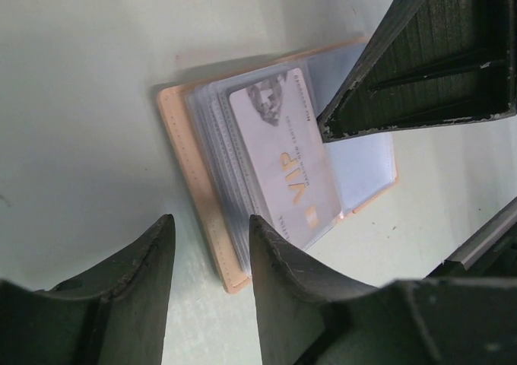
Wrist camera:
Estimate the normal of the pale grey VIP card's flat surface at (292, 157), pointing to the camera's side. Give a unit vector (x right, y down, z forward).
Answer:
(0.67, -0.01, -0.74)
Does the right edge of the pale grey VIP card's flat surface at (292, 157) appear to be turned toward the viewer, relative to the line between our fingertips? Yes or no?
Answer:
no
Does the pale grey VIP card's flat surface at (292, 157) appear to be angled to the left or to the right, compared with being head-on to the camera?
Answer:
right
